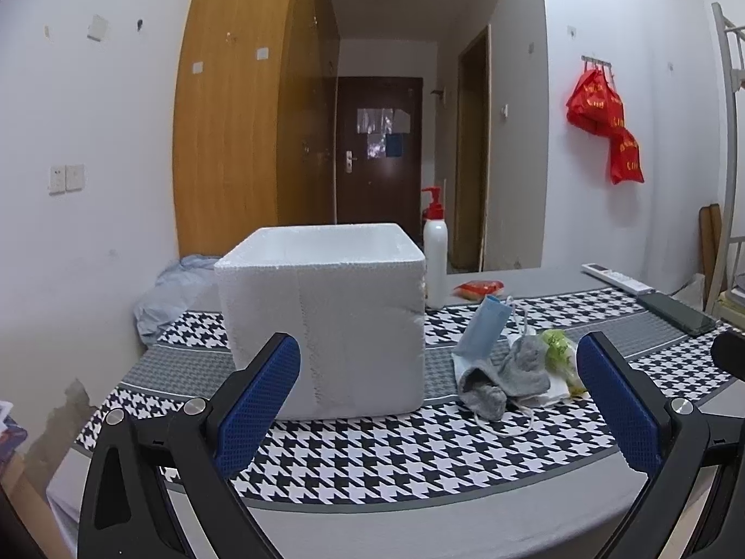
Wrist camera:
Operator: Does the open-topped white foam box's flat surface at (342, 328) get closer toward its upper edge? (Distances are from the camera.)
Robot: yes
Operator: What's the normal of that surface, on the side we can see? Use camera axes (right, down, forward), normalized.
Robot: (0.10, 0.33, -0.94)
